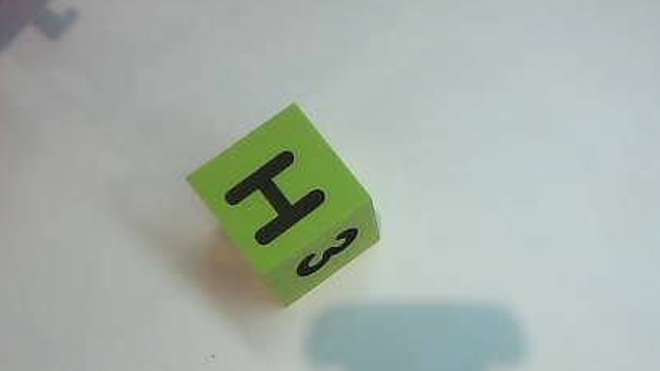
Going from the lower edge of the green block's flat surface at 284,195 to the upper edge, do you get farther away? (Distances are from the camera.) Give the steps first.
Normal (right, down, forward): x=-0.15, y=-0.37, z=-0.92
Result: Yes
